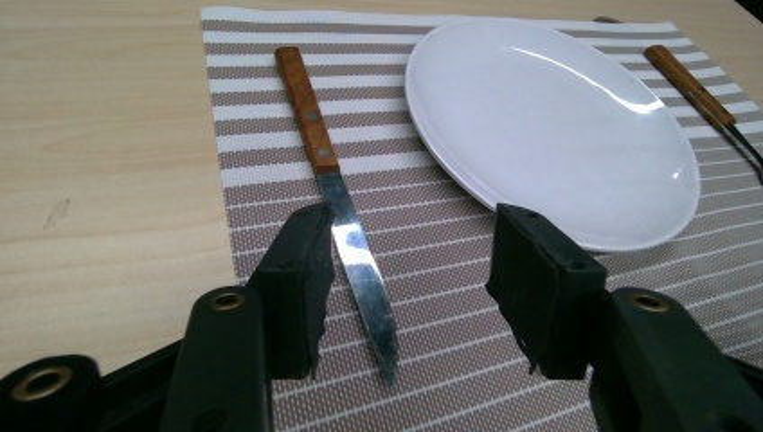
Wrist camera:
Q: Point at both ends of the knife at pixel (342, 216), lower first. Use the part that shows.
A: (399, 382) and (285, 47)
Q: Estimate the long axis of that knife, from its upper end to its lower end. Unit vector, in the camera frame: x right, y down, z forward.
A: (0.33, 0.86, -0.39)
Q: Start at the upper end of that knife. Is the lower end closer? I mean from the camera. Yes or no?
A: yes
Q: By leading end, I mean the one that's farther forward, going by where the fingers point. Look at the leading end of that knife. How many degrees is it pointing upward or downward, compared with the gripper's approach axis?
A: upward by 48 degrees
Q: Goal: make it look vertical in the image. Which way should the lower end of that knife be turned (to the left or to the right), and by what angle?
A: turn it to the left by 19 degrees
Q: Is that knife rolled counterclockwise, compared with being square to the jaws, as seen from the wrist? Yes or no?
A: yes
